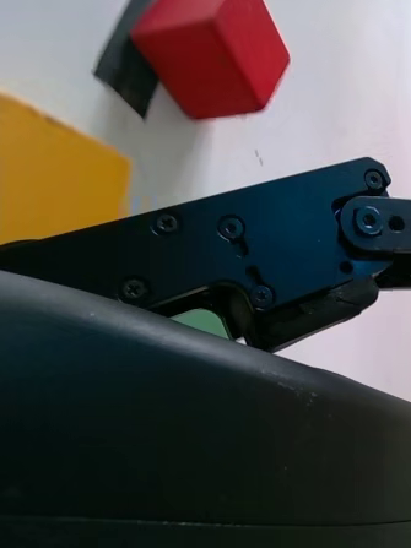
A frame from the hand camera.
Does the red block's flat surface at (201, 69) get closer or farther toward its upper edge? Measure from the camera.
closer
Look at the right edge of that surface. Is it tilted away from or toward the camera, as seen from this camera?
toward
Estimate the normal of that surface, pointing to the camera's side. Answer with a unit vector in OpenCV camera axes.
[-0.41, 0.80, -0.45]
